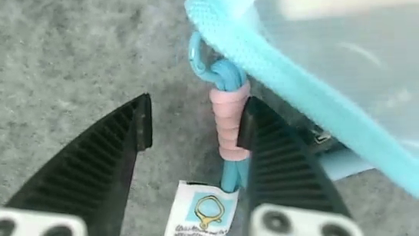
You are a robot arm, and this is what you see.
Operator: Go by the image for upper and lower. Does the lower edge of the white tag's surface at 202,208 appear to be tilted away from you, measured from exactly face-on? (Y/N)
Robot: Y
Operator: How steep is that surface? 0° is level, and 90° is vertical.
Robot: 9 degrees
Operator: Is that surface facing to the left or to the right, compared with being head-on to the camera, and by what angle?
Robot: to the left by 3 degrees
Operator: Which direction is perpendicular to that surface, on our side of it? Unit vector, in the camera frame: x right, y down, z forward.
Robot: x=-0.02, y=0.51, z=-0.86
